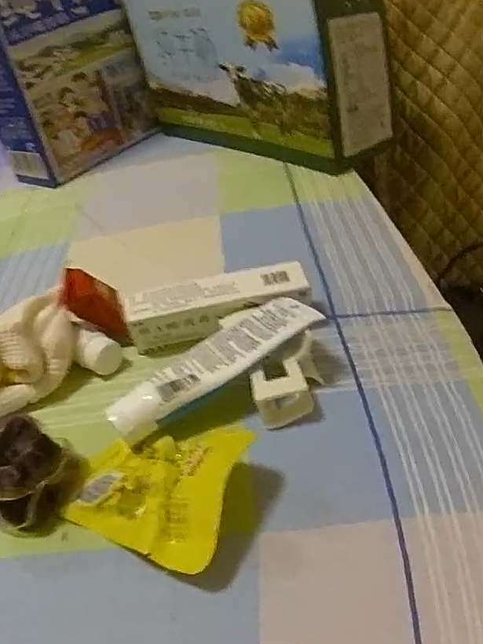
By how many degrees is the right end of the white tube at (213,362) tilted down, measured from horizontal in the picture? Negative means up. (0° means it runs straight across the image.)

-33

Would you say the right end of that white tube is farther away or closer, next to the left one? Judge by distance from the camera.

farther away

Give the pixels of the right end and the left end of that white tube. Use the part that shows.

(311,298) and (114,428)

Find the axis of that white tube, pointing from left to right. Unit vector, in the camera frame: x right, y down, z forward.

(0.78, -0.51, 0.36)

